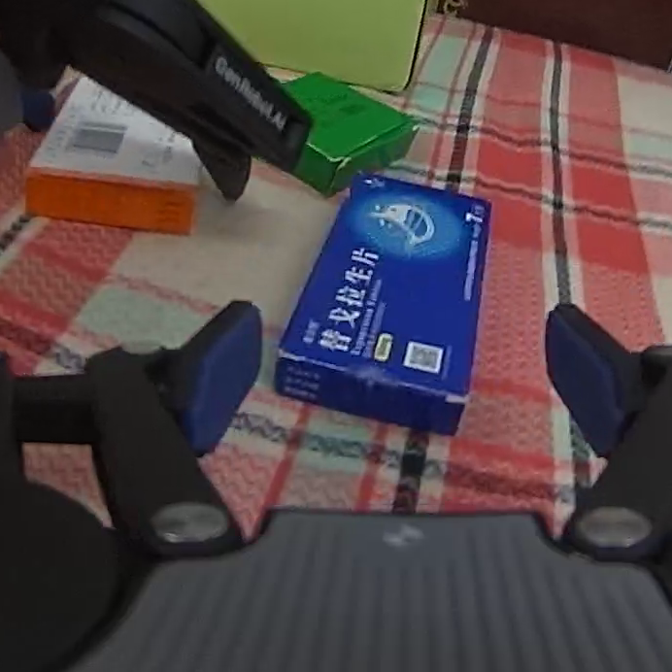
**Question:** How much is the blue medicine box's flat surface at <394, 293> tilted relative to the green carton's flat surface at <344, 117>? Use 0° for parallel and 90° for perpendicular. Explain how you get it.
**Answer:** Normal (right, down, forward): (0.13, -0.69, -0.71)
Other normal: (0.14, -0.69, -0.70)
Result: 1°

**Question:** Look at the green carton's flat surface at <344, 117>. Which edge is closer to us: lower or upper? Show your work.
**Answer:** Normal (right, down, forward): (0.14, -0.69, -0.70)
Result: The lower edge

